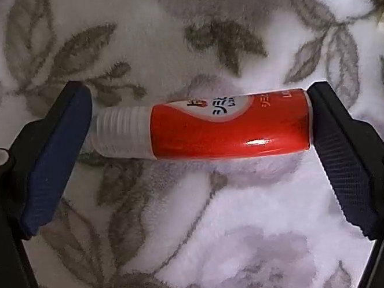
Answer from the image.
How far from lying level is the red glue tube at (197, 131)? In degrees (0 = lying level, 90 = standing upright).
16°.
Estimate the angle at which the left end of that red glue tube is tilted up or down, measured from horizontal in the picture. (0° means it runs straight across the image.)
Down by 3°.
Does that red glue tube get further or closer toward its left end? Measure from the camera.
Further.
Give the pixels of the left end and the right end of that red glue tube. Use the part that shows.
(81, 133) and (313, 119)
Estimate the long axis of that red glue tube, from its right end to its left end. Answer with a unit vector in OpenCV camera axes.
x=-0.97, y=0.05, z=0.22
